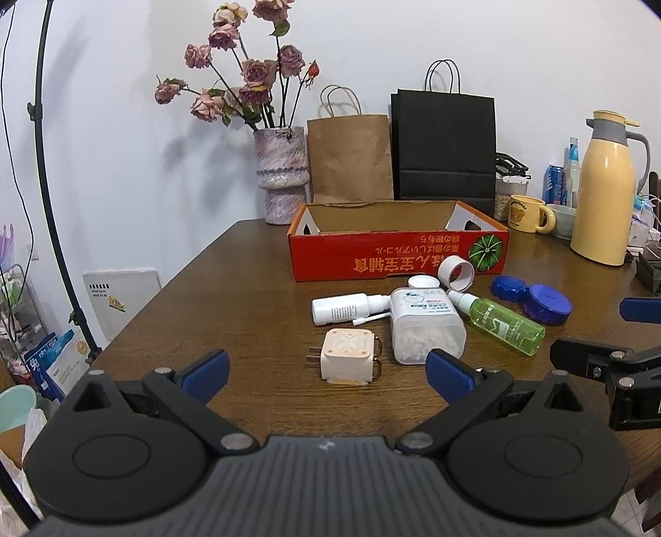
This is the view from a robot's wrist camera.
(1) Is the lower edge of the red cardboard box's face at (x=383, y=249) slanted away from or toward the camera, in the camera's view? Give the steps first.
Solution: Normal (right, down, forward): x=-0.01, y=0.44, z=-0.90
Result: away
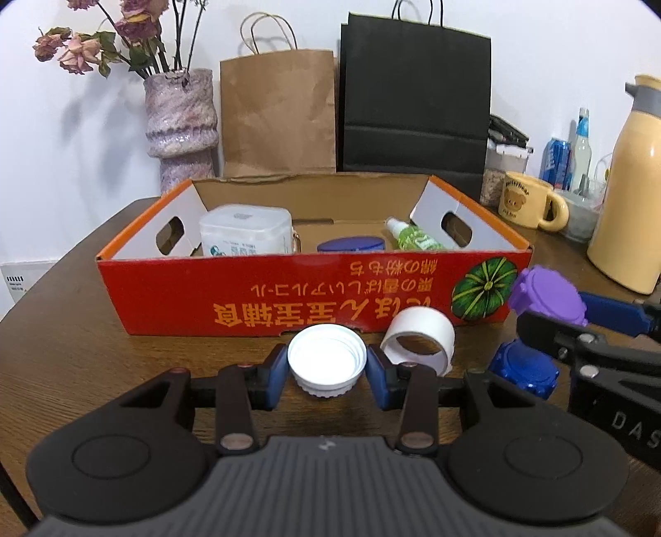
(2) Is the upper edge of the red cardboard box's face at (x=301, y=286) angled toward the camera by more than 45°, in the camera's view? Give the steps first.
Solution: Normal (right, down, forward): x=0.09, y=0.55, z=-0.83
Result: no
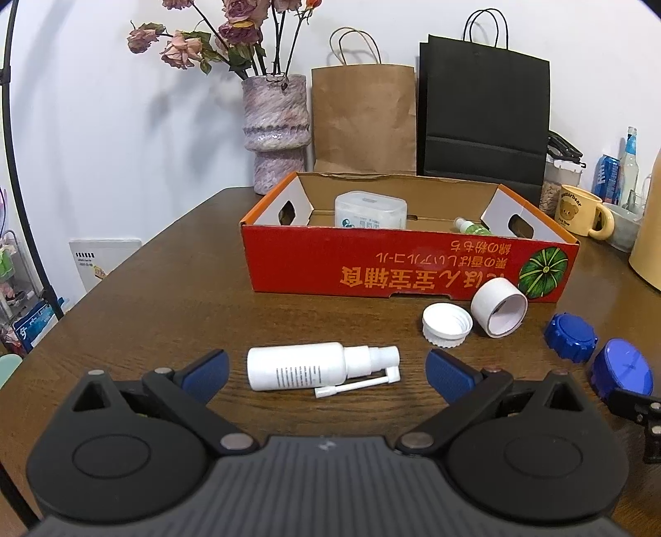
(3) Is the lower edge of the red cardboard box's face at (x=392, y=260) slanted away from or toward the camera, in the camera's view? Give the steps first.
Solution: Normal (right, down, forward): x=-0.10, y=0.54, z=-0.84
Result: away
